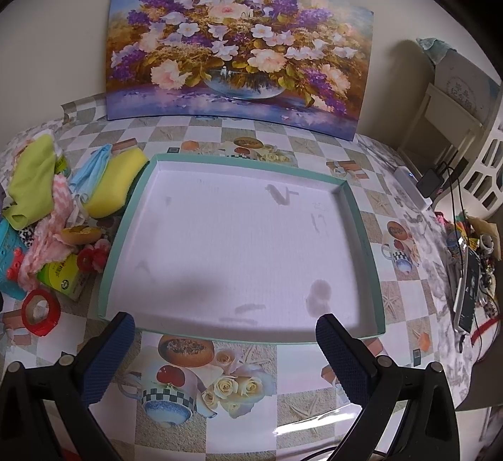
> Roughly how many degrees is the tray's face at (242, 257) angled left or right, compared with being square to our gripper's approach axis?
Right by 5 degrees
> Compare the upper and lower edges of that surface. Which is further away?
The upper edge
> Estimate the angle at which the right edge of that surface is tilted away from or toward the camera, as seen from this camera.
Away from the camera by 9 degrees
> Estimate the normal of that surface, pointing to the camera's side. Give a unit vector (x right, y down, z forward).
x=0.18, y=-0.57, z=-0.81
